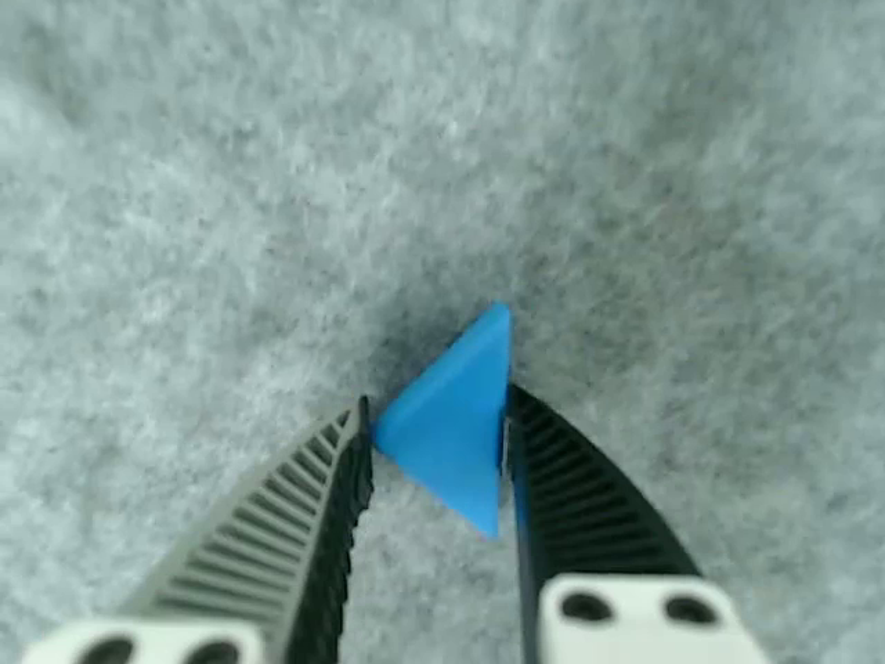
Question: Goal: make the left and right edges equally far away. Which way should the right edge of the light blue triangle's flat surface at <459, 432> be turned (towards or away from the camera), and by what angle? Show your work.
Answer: Normal (right, down, forward): (0.04, 0.38, -0.92)
Result: turn it 5° towards the camera

